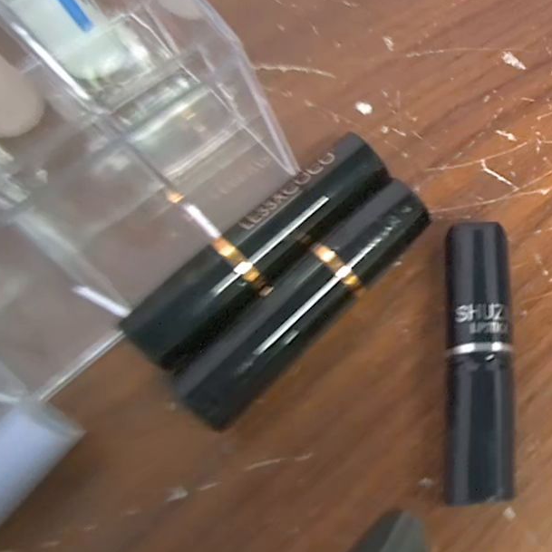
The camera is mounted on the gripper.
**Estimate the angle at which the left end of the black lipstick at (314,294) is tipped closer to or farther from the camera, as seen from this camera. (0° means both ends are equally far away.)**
closer by 3 degrees

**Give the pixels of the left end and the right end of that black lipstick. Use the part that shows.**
(194,413) and (414,195)

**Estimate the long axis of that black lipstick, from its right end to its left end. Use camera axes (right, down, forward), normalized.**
(-0.72, 0.69, -0.03)

